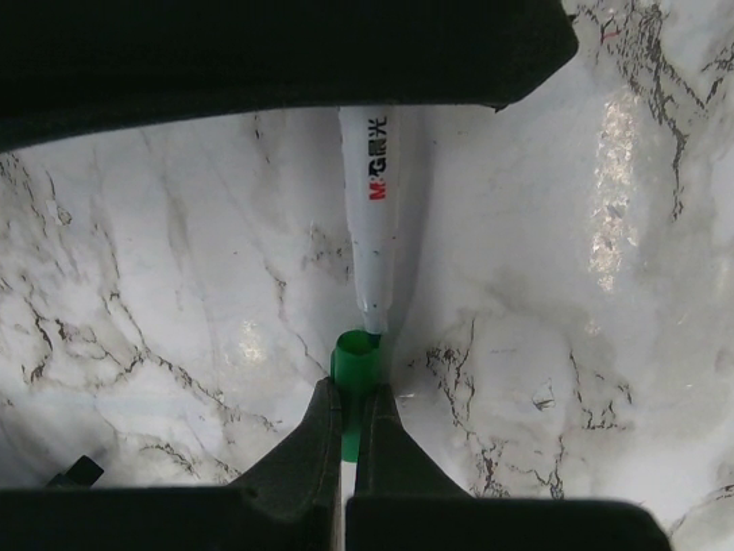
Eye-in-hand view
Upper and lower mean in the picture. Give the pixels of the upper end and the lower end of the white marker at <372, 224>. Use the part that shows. <368, 106> and <375, 334>
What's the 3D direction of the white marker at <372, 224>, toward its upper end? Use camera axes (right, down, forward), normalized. (-0.03, -0.73, -0.69)
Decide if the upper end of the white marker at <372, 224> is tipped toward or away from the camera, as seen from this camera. Toward.
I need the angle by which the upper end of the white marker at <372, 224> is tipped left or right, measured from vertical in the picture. 2 deg left.
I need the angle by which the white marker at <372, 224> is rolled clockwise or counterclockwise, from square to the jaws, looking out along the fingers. 0 deg.
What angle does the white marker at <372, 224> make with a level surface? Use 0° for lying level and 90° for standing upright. 20 deg.
